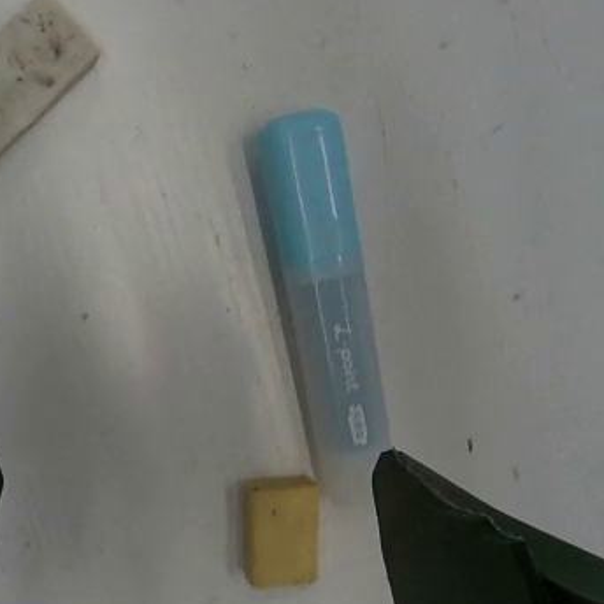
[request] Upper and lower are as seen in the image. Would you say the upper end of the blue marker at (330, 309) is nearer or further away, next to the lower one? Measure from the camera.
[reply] Nearer.
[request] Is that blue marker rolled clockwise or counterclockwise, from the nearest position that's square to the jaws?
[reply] Counterclockwise.
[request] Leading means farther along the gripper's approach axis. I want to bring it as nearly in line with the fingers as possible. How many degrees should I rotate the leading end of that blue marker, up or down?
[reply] Turn it 59° down.
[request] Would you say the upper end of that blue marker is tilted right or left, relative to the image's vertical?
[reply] Left.
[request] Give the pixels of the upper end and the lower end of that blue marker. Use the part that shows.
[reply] (295, 113) and (362, 498)
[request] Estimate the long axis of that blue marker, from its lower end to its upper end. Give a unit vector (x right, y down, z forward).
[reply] (-0.18, -0.95, -0.25)
